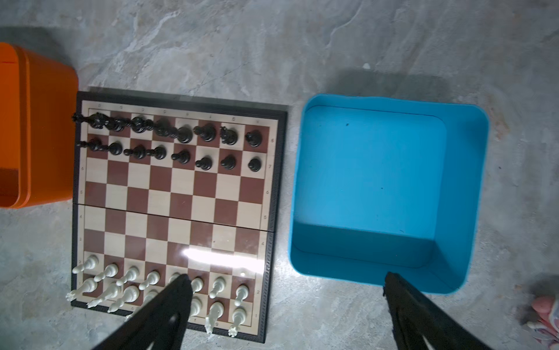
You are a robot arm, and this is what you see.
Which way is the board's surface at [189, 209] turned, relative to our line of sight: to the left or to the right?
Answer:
to the left
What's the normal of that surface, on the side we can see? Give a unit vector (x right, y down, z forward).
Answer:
[-0.12, 0.06, -0.99]
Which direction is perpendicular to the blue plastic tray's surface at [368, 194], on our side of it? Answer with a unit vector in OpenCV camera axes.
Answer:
[-0.12, 0.06, -0.99]
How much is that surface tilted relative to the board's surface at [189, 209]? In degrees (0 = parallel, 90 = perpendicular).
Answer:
0°
